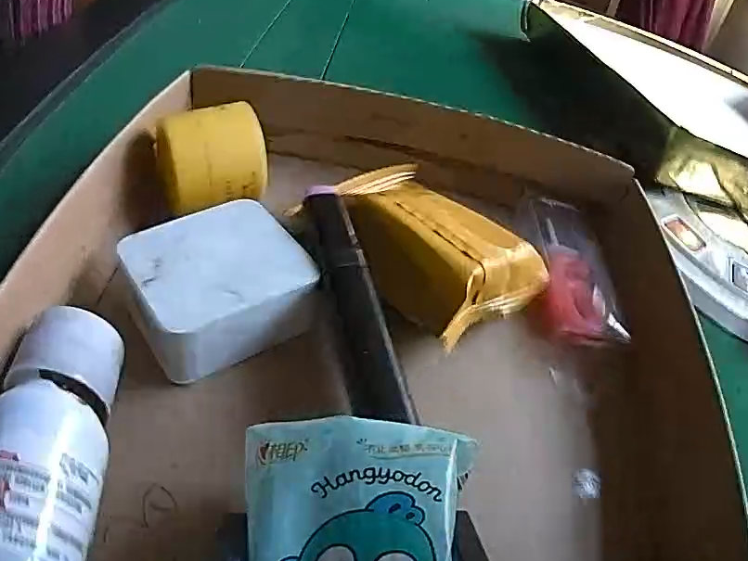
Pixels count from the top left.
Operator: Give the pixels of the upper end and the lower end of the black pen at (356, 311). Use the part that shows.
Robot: (318, 190) and (392, 432)
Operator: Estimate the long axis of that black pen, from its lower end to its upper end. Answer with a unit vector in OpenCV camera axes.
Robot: x=-0.26, y=-0.75, z=0.61
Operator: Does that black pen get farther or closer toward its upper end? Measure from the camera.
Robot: Farther.
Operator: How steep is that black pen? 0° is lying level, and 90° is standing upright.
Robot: 3 degrees.
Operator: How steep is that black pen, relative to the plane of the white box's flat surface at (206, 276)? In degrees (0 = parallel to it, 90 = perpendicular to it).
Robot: 4 degrees.
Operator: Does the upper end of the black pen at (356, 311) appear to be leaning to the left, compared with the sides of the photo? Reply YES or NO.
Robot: YES
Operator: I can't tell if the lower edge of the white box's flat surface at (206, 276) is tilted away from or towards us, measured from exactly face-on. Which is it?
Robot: Towards.
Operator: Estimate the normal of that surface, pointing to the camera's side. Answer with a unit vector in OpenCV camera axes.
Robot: x=0.17, y=-0.70, z=-0.69
